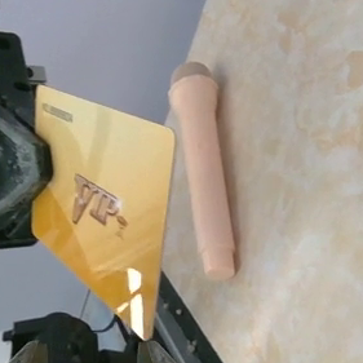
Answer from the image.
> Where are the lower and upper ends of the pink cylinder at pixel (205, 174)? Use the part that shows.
(221, 280) and (187, 62)
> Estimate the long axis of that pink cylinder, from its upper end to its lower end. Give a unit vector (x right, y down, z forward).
[0.11, 0.81, -0.58]
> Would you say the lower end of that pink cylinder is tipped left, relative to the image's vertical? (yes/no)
no
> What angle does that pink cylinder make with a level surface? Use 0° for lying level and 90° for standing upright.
4 degrees
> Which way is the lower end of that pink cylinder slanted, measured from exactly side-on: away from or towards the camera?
towards
